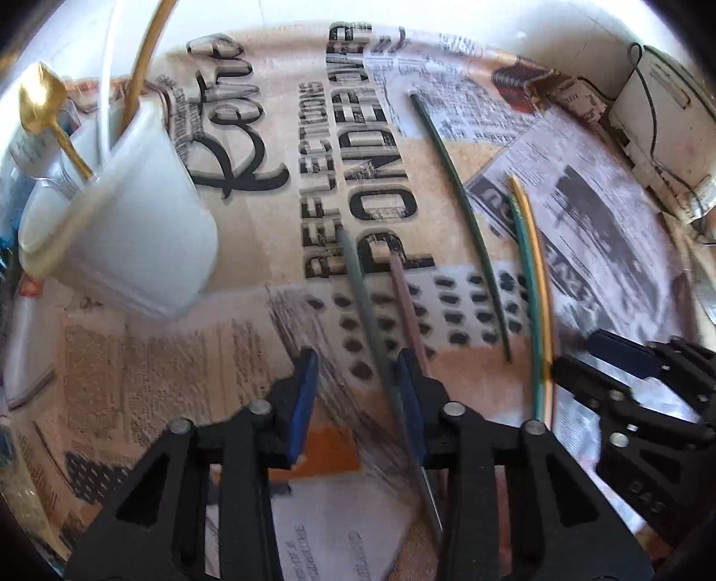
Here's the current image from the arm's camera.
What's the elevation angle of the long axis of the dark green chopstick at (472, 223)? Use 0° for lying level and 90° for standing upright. 1°
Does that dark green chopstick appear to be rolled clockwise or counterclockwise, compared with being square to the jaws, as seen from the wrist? CCW
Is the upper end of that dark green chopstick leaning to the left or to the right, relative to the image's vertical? left
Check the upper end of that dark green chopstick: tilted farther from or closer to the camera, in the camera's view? farther
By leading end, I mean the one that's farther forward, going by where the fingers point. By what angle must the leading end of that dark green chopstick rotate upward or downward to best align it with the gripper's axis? turn it 55° down
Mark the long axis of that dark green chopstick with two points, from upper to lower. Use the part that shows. (411, 93) and (510, 361)
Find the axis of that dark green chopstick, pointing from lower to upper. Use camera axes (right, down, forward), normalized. [-0.13, -0.94, 0.32]
